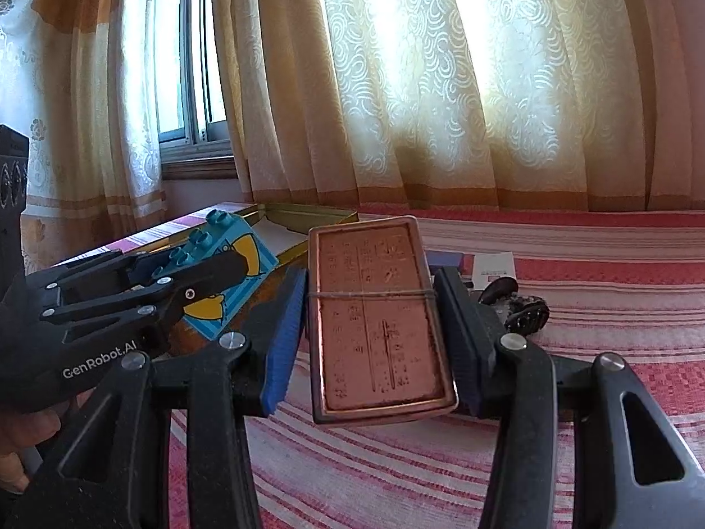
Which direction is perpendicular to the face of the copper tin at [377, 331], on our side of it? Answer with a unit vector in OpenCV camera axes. x=-0.12, y=-0.57, z=-0.81
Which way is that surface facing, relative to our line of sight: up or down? up
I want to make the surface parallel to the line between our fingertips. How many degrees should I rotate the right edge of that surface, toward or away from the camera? turn it away from the camera by 5 degrees
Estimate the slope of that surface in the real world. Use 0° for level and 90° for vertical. 30 degrees
